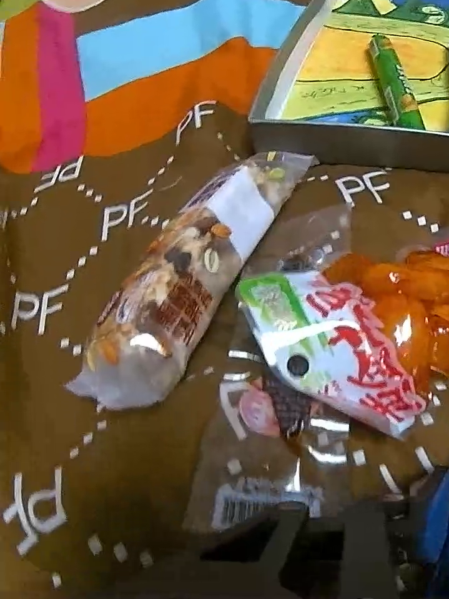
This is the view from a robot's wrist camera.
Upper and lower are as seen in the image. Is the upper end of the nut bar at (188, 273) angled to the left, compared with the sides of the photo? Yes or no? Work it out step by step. Ends: upper (289, 140); lower (109, 419)
Result: No
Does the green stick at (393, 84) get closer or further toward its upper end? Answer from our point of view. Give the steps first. Ends: upper (376, 34); lower (411, 134)
Axis, lower to upper (right, down, forward): (-0.09, -0.85, 0.52)
Result: Further
